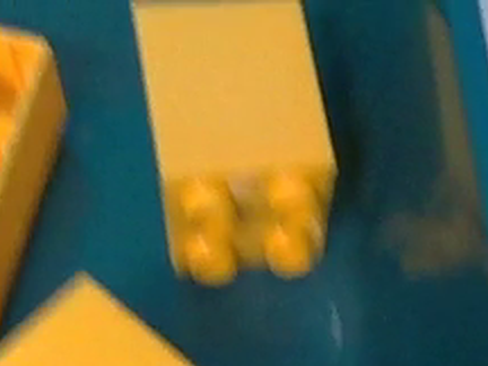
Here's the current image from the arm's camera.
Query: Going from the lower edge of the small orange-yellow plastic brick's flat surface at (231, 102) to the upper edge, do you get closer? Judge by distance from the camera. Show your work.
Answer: Normal (right, down, forward): (0.02, -0.57, -0.82)
Result: No
